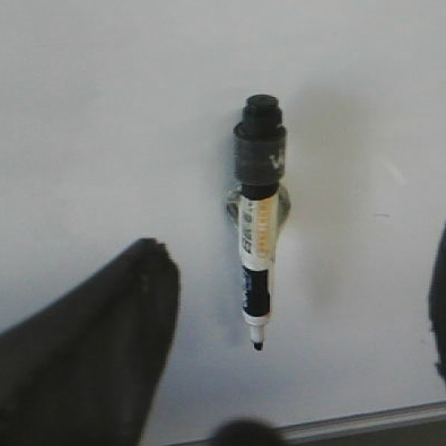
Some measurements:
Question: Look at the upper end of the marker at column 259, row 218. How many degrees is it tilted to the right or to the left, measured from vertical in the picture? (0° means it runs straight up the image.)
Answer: to the right by 2°

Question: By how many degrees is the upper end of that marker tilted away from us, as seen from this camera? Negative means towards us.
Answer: -37

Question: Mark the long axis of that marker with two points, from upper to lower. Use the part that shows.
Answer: column 262, row 95 and column 256, row 349

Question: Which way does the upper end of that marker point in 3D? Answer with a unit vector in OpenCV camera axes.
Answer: x=-0.02, y=-0.81, z=-0.58

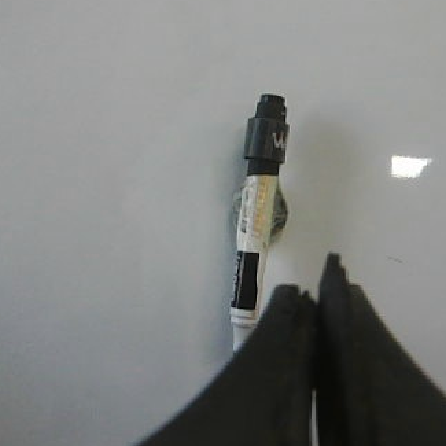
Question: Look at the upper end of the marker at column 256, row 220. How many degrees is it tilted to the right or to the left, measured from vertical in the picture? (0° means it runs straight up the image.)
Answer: to the right by 7°

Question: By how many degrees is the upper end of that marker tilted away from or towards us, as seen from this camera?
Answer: towards us by 3°

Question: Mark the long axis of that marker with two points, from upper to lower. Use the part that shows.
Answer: column 272, row 94 and column 239, row 349

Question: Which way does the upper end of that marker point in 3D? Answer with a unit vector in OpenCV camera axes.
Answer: x=0.12, y=-0.99, z=-0.06

